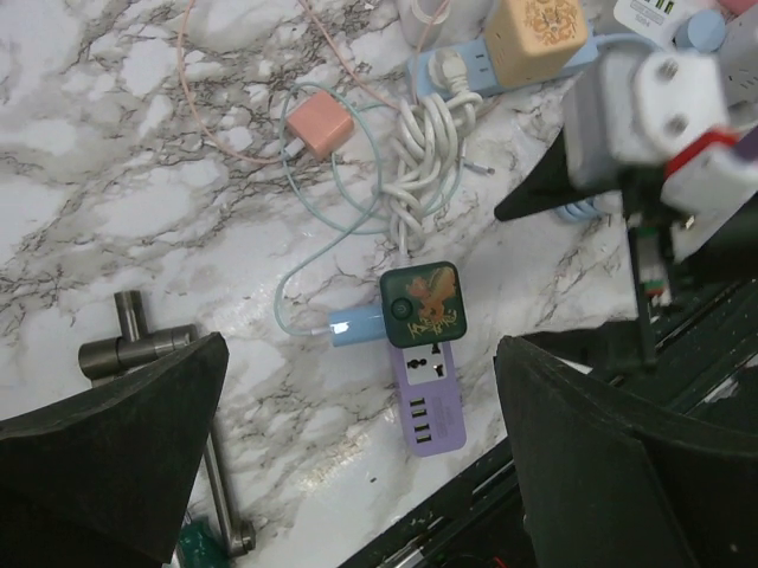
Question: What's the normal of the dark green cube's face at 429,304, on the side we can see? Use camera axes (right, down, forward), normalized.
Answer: (-0.04, -0.02, -1.00)

